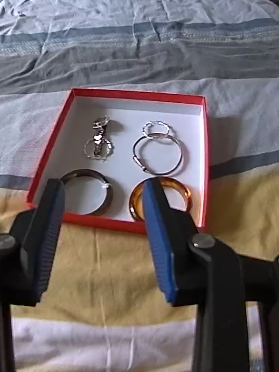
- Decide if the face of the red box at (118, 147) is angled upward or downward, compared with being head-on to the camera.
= Up.
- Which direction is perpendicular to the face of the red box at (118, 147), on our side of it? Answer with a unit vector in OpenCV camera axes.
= [0.00, -0.50, -0.87]
